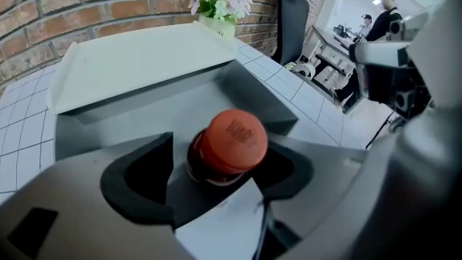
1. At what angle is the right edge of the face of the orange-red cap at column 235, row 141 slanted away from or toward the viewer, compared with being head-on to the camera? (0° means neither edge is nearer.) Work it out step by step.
Normal (right, down, forward): [0.25, -0.34, -0.91]
Result: Away by 17°
